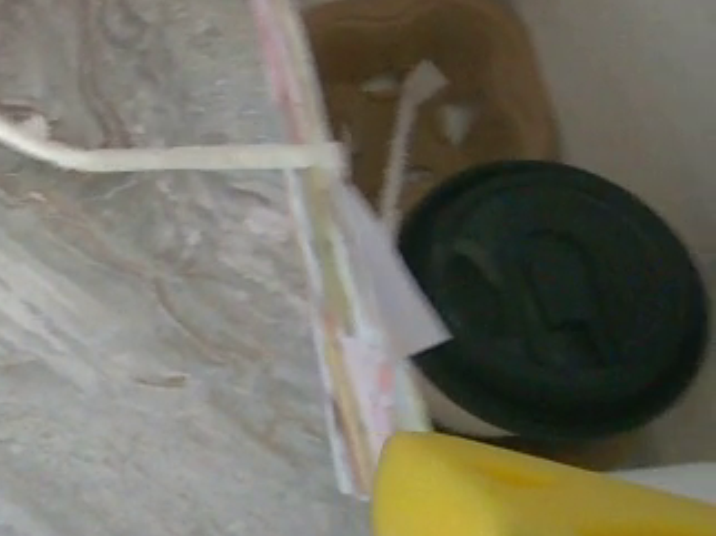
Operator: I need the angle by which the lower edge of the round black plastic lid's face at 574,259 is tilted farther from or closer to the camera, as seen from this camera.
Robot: closer to the camera by 19°
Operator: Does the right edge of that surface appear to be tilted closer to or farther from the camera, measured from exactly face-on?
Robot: farther from the camera
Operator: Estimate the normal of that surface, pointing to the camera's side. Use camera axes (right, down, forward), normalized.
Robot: (0.15, -0.29, -0.95)
